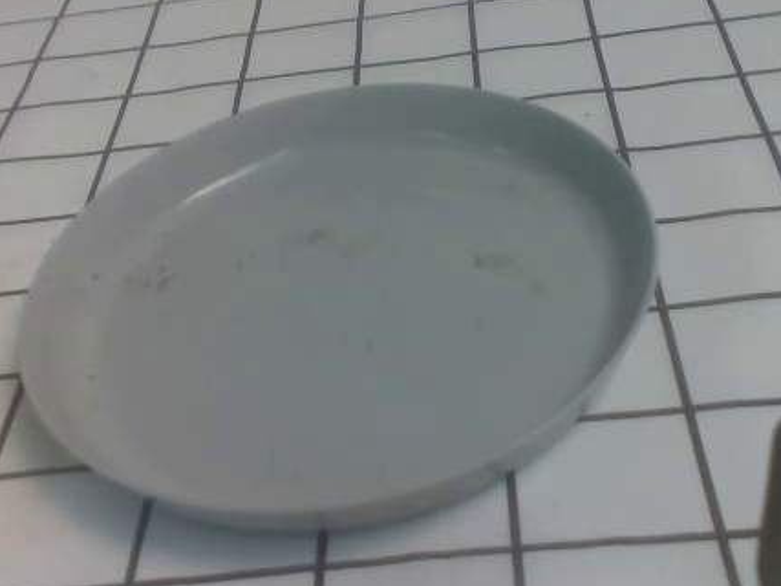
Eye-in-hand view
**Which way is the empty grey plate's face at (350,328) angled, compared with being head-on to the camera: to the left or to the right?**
To the left.

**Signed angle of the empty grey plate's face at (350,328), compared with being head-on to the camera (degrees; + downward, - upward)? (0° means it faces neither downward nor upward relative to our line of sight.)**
-46

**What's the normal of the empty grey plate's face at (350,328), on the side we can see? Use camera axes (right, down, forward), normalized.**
[-0.15, -0.74, -0.66]

